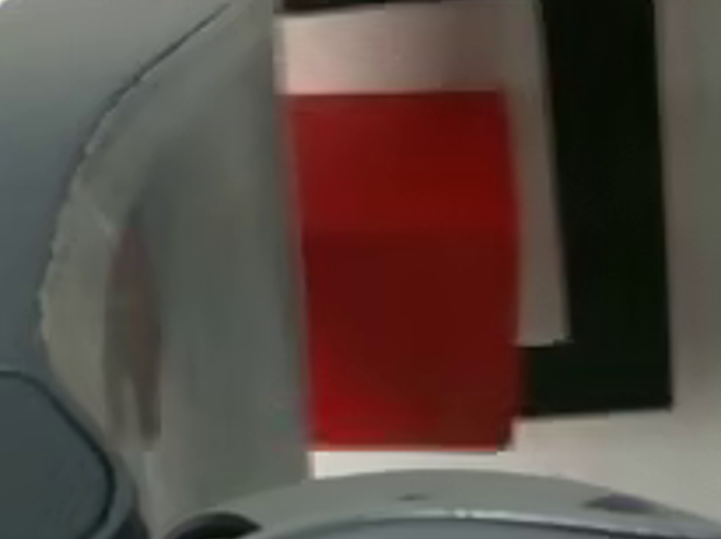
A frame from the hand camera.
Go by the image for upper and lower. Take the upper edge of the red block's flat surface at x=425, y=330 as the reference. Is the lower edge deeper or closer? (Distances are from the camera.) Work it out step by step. Normal (right, down, forward): (0.02, 0.41, -0.91)
Result: Deeper
